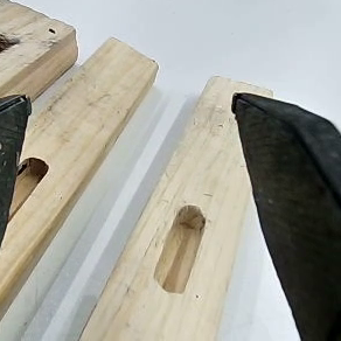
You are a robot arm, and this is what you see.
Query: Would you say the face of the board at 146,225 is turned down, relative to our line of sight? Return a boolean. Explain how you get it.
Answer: Normal (right, down, forward): (0.21, -0.58, -0.79)
Result: False
